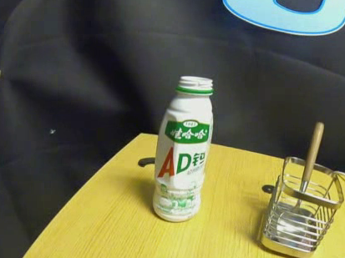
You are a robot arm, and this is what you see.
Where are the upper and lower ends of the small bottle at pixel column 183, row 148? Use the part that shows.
column 197, row 76 and column 174, row 221
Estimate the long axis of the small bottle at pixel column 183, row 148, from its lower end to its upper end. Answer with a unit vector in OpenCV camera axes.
x=0.10, y=-0.98, z=-0.17
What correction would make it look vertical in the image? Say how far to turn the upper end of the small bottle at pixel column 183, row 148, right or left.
Turn it left by 9°.
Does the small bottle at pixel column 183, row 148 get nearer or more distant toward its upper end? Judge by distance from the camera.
Nearer.
